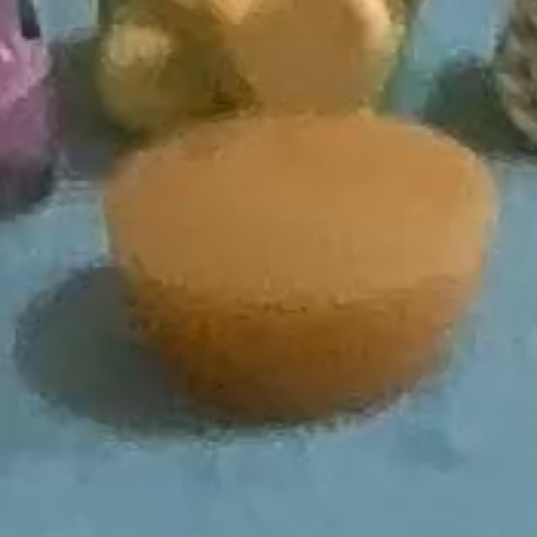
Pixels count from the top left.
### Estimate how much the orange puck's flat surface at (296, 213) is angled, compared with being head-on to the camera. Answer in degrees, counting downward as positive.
-59

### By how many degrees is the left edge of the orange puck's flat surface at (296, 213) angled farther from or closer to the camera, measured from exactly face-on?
Farther by 2°.

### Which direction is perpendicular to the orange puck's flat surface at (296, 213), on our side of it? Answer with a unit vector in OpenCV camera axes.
(-0.03, -0.84, -0.54)

